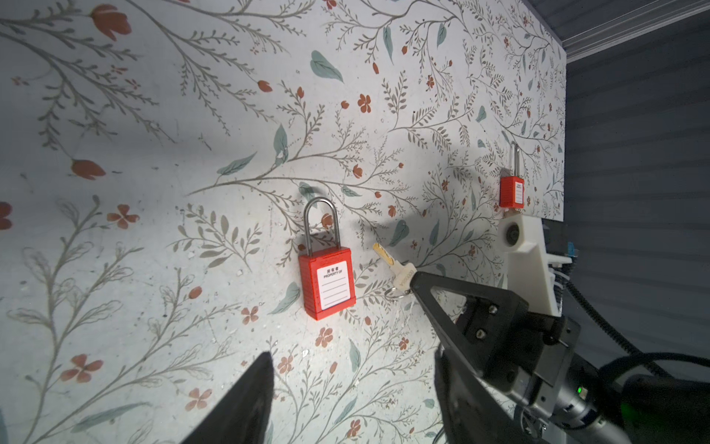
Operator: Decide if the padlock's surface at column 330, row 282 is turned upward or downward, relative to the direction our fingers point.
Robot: Upward
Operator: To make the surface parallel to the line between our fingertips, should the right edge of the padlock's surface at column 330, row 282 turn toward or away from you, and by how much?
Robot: Turn it 36° toward me
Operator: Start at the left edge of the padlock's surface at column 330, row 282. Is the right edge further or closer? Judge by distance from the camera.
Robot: Further
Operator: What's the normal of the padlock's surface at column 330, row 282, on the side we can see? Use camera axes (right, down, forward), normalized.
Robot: [0.60, 0.03, -0.80]
